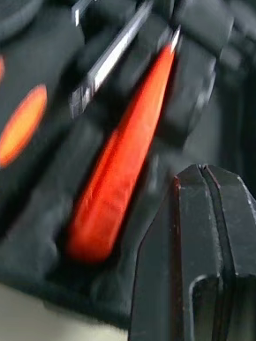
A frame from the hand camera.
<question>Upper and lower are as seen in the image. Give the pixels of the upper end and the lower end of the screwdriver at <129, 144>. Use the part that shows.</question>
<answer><179, 28> and <79, 260></answer>
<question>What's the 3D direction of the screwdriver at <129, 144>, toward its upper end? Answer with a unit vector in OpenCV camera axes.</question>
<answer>[0.30, -0.76, 0.57]</answer>
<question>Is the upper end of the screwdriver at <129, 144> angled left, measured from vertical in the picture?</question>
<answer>No.</answer>
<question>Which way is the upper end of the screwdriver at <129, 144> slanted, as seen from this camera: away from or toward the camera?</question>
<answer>Away.</answer>
